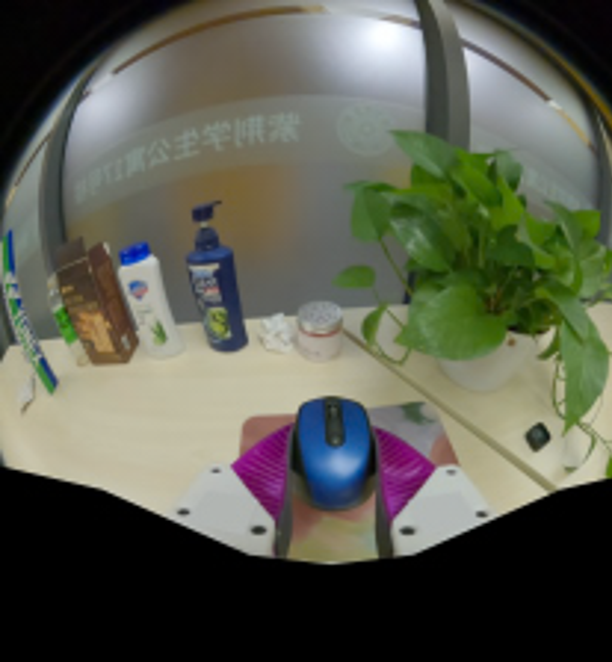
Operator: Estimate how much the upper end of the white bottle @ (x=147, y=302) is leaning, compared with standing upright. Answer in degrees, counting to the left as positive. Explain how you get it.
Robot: Ends: upper (x=133, y=244); lower (x=168, y=358)
Axis, lower to upper (right, down, forward): [-0.03, -0.82, -0.57]
Up: [-0.03, -0.80, -0.59]
Result: -1
